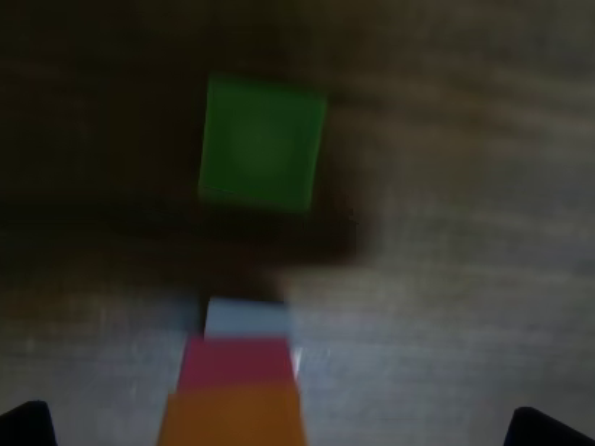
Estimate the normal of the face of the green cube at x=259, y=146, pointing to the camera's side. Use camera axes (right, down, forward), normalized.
(0.12, 0.26, -0.96)

